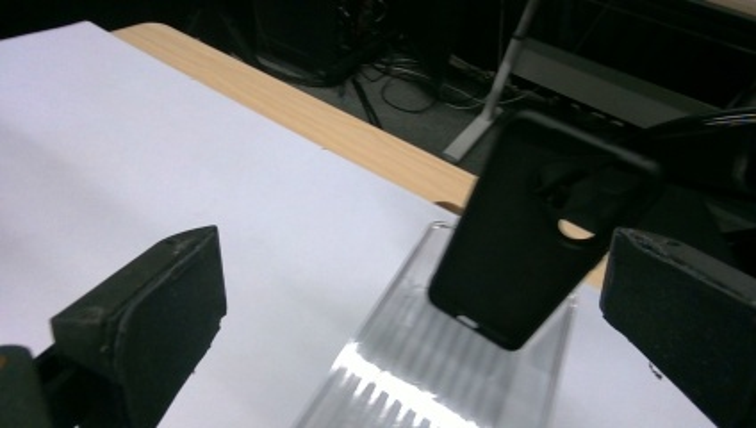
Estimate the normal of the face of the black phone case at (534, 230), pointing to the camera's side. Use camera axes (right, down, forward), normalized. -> (-0.44, 0.54, -0.71)
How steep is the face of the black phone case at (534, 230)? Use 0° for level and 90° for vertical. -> 85°
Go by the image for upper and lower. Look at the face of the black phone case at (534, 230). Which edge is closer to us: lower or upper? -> the upper edge
